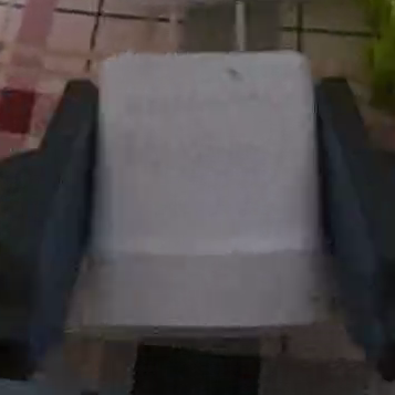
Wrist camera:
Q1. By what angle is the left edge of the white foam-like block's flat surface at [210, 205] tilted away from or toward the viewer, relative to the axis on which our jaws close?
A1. 3° away

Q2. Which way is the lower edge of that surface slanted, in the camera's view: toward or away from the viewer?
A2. toward

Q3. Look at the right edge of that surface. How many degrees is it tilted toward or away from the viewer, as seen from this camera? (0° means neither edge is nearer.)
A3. 2° toward

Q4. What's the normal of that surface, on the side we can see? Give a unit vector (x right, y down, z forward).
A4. x=-0.05, y=-0.21, z=-0.98

